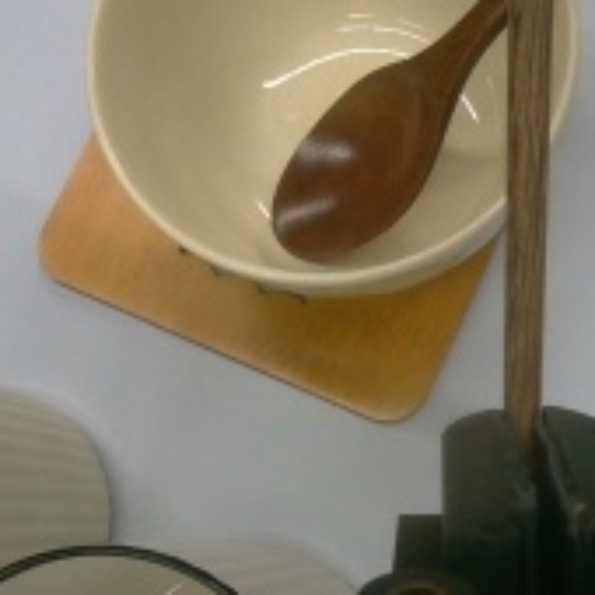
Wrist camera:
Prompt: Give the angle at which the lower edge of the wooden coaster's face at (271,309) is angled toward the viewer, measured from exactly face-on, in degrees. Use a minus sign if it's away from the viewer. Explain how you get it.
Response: Normal (right, down, forward): [-0.25, -0.26, -0.93]
Result: 15

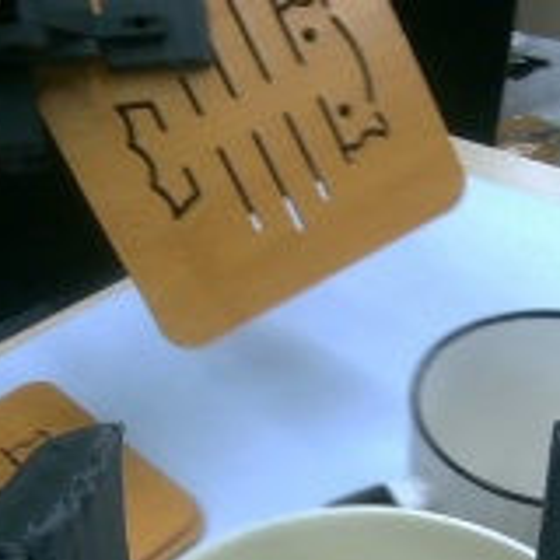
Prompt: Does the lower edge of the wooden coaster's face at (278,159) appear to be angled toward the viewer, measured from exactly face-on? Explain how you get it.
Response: Normal (right, down, forward): [0.25, -0.08, -0.96]
Result: Yes.

